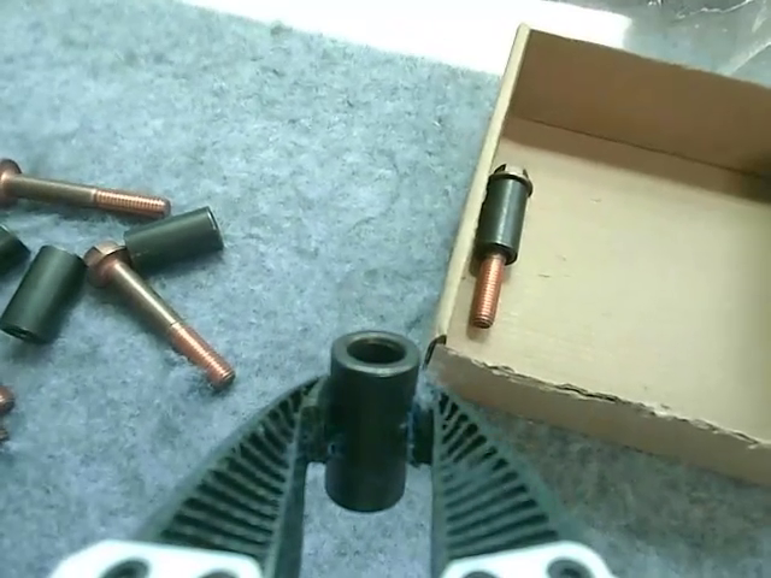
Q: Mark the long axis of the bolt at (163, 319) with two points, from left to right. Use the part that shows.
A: (90, 249) and (231, 383)
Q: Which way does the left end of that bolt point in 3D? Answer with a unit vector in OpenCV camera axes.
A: x=-0.75, y=-0.64, z=0.19
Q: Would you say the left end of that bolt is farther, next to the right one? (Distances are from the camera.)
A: Yep.
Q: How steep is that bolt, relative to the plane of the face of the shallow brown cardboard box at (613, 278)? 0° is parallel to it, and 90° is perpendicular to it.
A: 5°.
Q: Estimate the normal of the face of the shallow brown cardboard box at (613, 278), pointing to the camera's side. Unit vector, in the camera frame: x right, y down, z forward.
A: x=0.04, y=-0.45, z=-0.89
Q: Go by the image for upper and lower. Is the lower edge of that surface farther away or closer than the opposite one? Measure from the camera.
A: Closer.
